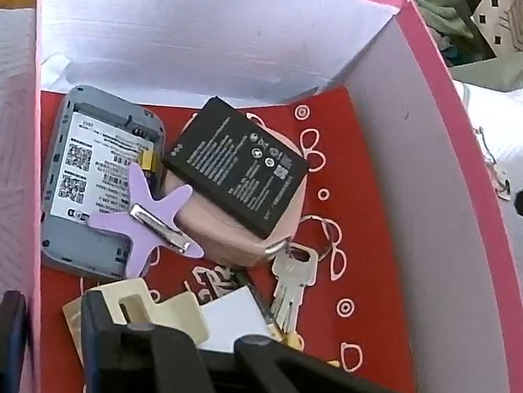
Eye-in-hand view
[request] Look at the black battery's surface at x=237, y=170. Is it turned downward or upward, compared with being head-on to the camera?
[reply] Up
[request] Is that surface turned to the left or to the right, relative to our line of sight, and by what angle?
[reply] Right by 21 degrees
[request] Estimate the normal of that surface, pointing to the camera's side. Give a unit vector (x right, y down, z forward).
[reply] [0.36, -0.41, -0.83]
